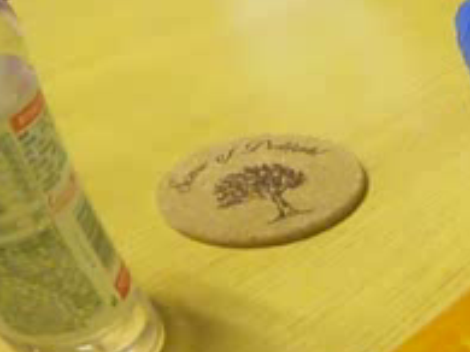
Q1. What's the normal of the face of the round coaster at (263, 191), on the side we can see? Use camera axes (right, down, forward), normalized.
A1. (-0.26, -0.82, -0.52)

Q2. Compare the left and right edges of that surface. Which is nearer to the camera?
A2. The right edge.

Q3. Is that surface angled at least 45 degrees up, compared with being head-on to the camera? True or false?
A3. True.

